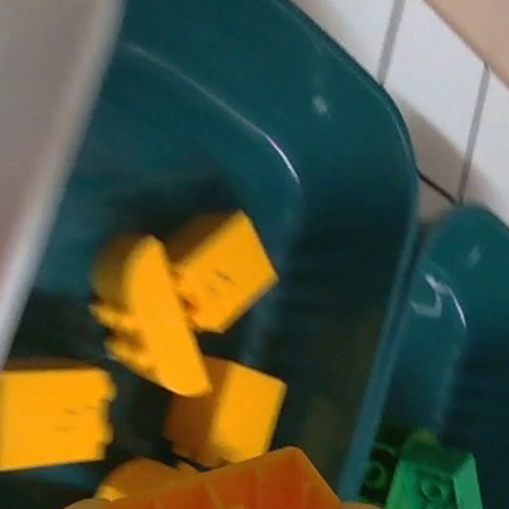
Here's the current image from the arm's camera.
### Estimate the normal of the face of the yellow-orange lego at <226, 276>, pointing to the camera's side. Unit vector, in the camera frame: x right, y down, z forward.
(0.67, 0.00, -0.74)

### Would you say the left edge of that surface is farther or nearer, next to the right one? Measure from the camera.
Nearer.

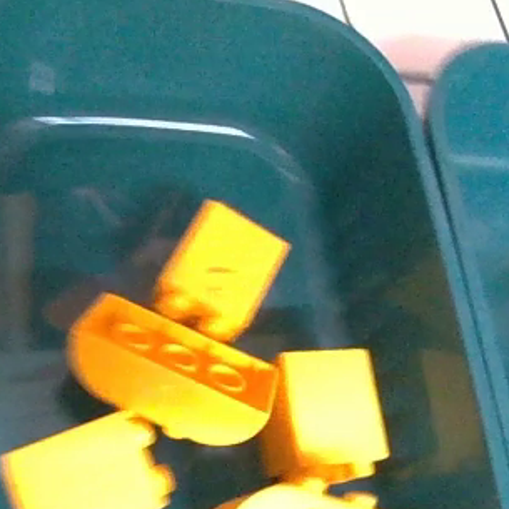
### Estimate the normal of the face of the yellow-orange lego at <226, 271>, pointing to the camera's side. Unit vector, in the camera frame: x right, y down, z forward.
(0.34, -0.44, -0.83)

